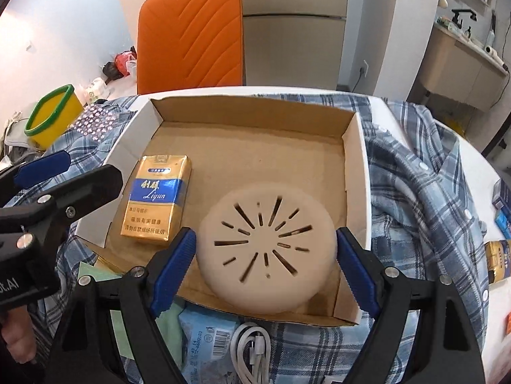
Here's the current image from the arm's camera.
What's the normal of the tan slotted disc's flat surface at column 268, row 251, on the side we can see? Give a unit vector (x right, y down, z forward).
(-0.15, -0.53, -0.84)
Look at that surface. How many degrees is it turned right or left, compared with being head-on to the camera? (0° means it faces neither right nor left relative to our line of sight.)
6 degrees left
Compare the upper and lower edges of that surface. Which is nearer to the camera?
lower
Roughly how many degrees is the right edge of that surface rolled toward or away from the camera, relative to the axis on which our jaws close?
7 degrees toward
